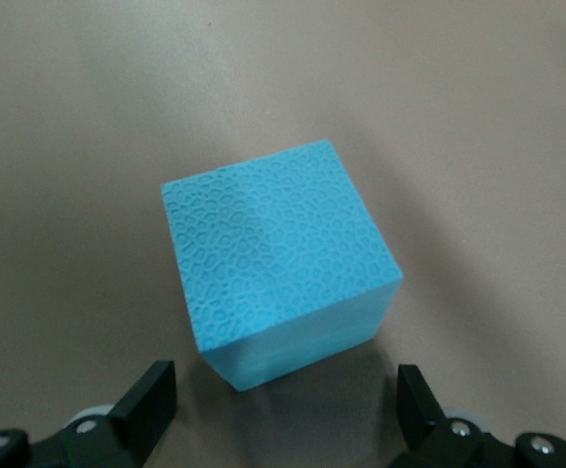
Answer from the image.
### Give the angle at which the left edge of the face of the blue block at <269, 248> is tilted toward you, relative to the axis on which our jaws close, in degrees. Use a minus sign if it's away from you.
2

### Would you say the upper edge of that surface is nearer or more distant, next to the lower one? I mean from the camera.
more distant

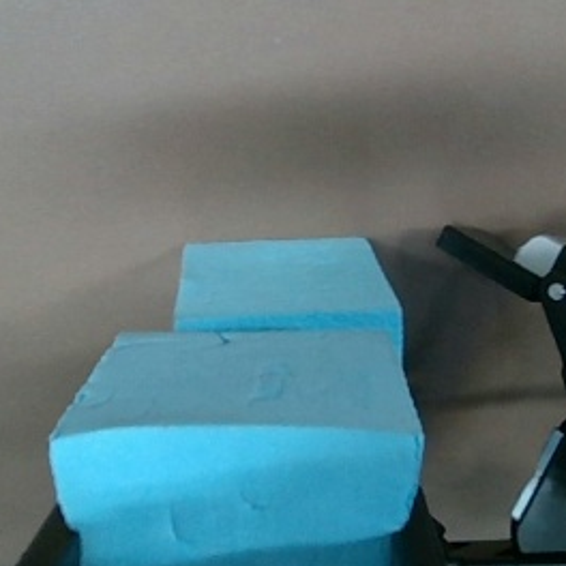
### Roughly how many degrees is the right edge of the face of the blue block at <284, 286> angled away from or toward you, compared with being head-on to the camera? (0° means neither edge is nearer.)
away by 1 deg

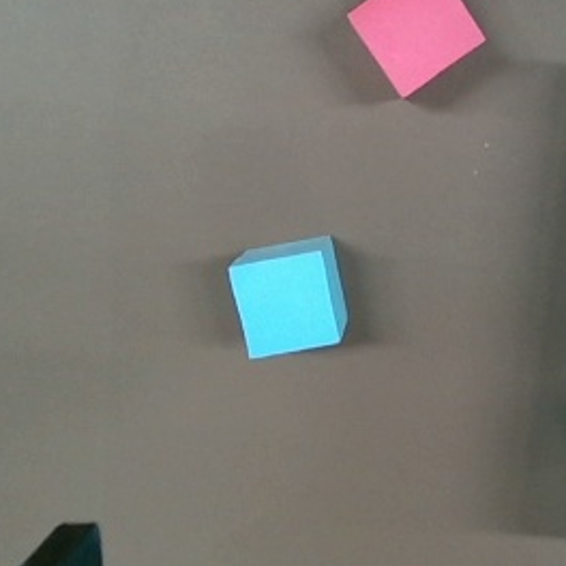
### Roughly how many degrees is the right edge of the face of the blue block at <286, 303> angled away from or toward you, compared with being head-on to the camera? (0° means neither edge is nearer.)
toward by 9 deg

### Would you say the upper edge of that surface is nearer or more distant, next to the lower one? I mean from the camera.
nearer

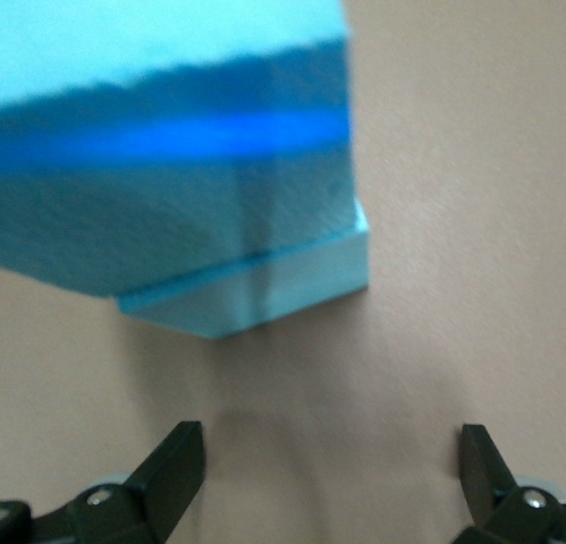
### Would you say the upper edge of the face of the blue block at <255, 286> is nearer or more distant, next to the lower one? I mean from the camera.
nearer

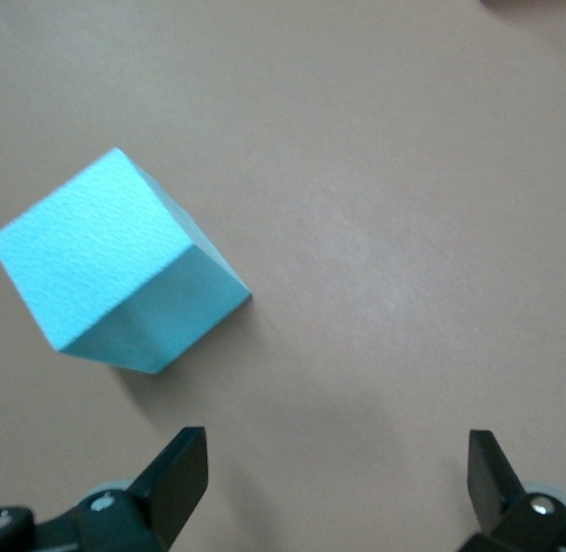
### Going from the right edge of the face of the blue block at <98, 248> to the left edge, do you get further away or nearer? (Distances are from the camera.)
further away

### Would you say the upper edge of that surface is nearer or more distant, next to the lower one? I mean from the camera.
more distant

